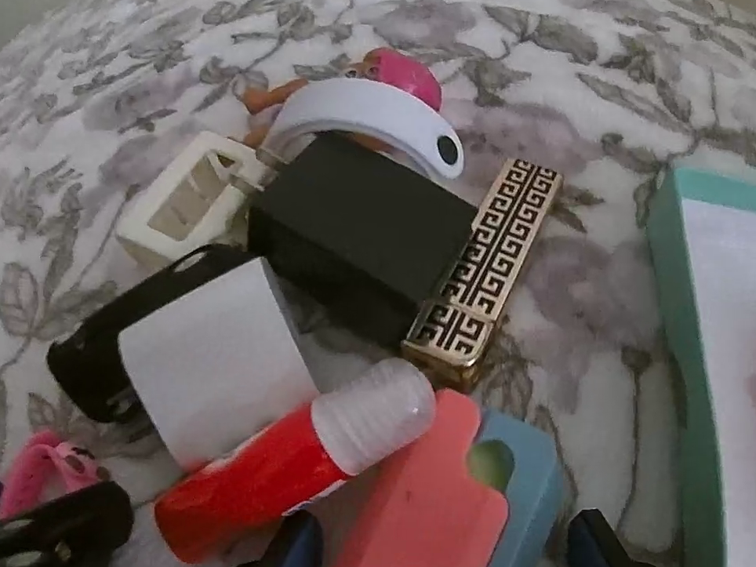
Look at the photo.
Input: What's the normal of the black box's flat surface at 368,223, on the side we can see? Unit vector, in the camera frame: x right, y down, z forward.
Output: (0.20, -0.44, -0.88)
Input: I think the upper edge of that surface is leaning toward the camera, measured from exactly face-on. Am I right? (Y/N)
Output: N
